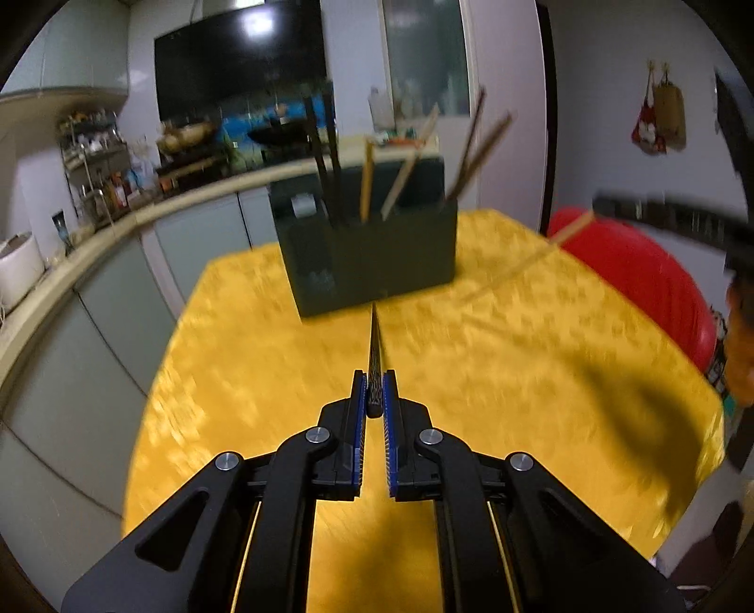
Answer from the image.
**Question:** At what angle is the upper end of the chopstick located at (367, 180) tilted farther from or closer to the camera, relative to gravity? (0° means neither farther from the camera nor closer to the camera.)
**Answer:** closer to the camera by 22°

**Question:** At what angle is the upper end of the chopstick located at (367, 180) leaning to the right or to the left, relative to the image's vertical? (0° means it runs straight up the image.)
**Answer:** to the right by 5°

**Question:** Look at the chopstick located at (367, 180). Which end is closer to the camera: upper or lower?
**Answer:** the upper end

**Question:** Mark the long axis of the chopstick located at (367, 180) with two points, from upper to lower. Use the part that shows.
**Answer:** (371, 138) and (363, 223)

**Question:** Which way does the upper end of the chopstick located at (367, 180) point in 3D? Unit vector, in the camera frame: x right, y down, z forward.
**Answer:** x=0.09, y=-0.54, z=-0.84

